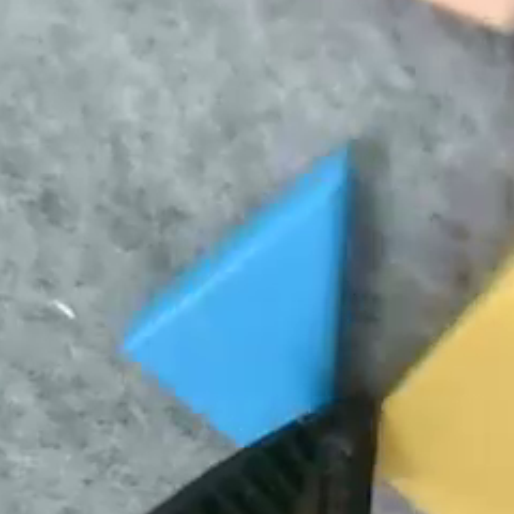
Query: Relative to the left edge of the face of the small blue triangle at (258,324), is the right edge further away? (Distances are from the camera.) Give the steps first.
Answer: Normal (right, down, forward): [-0.16, 0.49, -0.86]
Result: no
